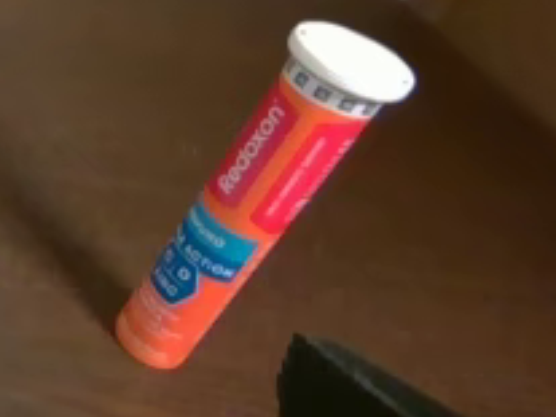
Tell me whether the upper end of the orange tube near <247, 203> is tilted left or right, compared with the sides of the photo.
Right.
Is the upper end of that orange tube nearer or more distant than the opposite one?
Nearer.
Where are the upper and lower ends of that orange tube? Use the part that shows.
<363, 37> and <138, 358>
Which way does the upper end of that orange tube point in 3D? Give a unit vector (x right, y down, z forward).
[0.46, -0.69, -0.56]
